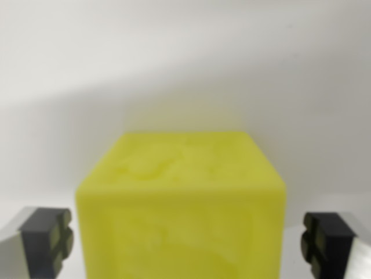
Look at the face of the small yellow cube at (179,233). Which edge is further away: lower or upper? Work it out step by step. Normal (right, down, forward): x=0.03, y=0.25, z=-0.97
Result: Lower.
